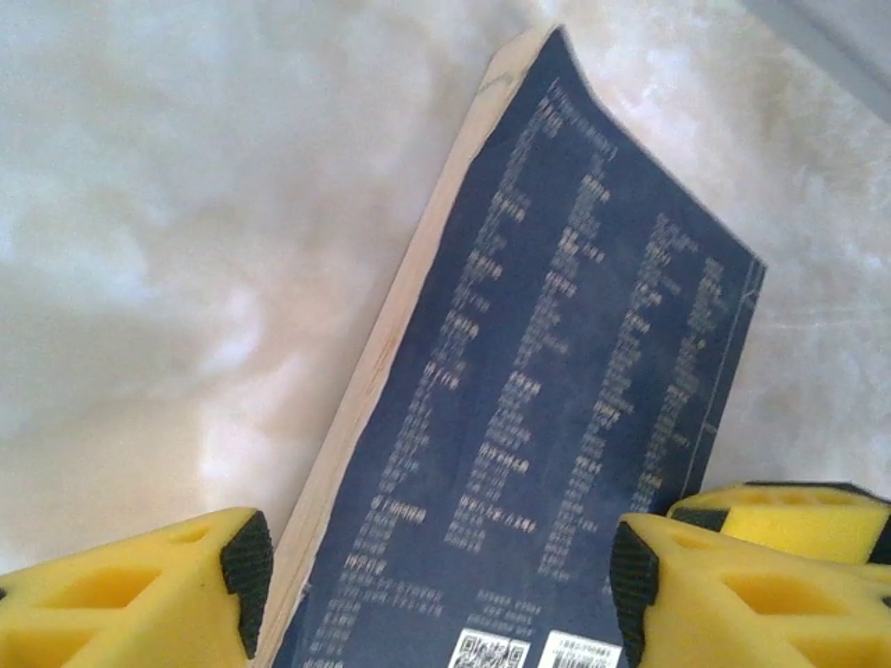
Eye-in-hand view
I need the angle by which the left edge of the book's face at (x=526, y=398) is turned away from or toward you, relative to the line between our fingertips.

toward me by 31°

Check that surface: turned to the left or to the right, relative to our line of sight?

to the right

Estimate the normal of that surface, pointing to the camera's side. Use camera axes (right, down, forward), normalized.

x=0.53, y=0.01, z=-0.85

